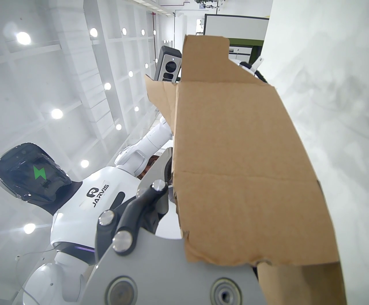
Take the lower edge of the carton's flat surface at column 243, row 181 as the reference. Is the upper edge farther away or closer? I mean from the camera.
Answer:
farther away
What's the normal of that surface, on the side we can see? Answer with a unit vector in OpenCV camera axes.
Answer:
x=0.03, y=-0.51, z=-0.86
